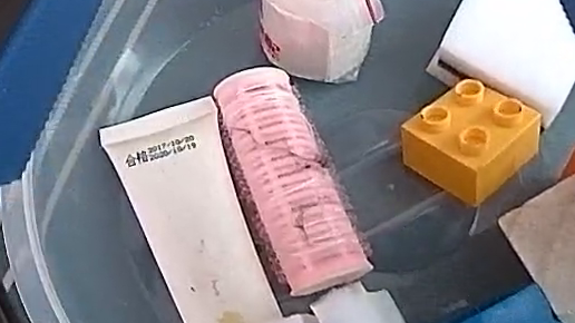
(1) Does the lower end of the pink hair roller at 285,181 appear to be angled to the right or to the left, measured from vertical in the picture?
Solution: To the right
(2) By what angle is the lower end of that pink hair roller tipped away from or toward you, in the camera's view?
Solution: 18° toward me
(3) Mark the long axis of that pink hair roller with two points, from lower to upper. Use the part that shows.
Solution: 324,290 and 250,69
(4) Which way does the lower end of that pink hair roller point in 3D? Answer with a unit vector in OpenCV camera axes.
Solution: (0.27, 0.91, -0.32)
